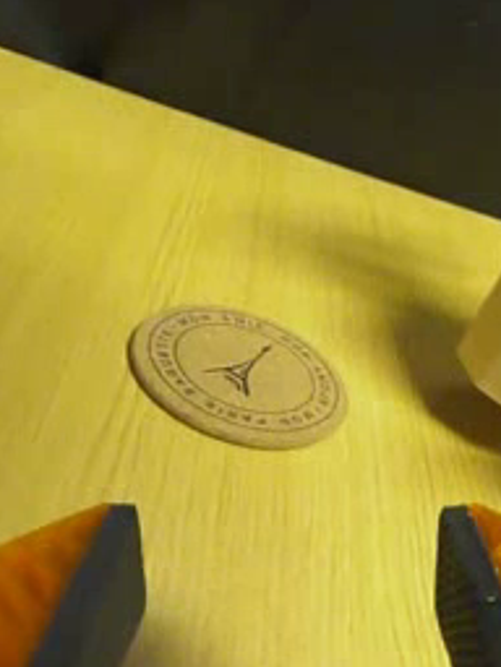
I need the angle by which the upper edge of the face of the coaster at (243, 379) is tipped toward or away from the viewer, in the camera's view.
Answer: 49 degrees away from the viewer
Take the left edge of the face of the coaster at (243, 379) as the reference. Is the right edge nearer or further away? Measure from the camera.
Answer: Further away
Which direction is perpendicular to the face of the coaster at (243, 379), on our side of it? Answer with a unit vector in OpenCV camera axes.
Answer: [0.35, -0.74, -0.57]
